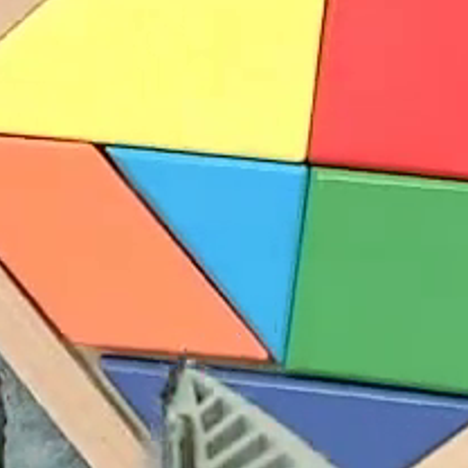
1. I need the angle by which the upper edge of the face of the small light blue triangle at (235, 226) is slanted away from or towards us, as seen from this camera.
towards by 2 degrees
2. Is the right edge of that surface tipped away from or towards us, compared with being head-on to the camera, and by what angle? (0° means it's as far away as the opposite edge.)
away by 4 degrees
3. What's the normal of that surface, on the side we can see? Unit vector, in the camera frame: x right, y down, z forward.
(0.06, 0.04, -1.00)
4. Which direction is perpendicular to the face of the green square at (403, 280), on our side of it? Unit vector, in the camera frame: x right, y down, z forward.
(0.06, 0.05, -1.00)
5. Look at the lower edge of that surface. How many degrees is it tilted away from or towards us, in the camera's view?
away by 5 degrees
